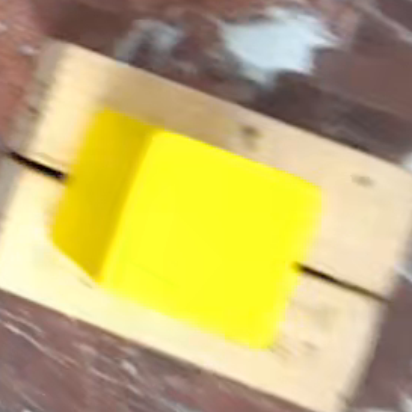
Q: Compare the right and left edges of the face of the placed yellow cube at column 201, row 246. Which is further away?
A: right
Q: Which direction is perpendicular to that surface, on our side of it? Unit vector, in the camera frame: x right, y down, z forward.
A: (0.41, 0.20, -0.89)
